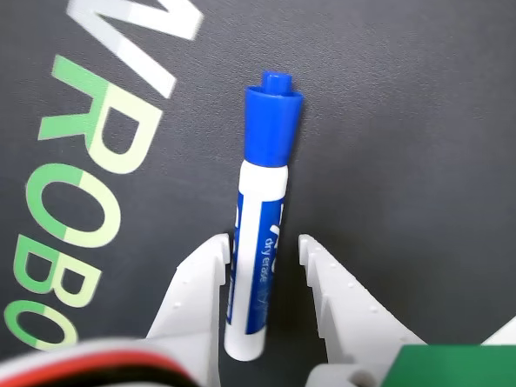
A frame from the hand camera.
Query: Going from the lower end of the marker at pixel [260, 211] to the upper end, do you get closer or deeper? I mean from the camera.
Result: closer
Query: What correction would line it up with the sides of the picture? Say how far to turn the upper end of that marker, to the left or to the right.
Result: turn it left by 7°
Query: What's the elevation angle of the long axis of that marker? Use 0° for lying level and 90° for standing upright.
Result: 1°
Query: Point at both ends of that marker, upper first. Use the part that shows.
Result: [277, 72] and [241, 360]
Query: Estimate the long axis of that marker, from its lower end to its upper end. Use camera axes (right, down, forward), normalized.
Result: (0.11, -0.91, -0.41)
